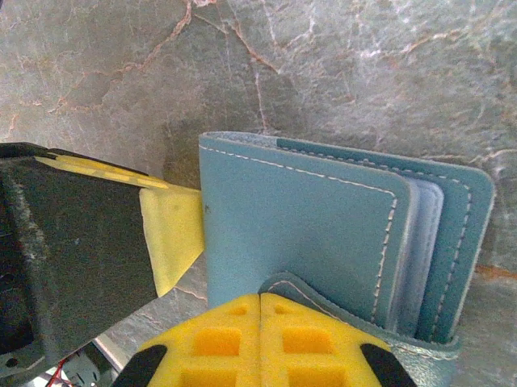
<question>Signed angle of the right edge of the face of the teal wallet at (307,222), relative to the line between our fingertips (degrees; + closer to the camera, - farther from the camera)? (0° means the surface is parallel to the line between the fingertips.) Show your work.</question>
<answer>Normal (right, down, forward): (-0.65, 0.24, -0.72)
Line between the fingertips: (1.00, 0.00, -0.01)
Result: 40</answer>
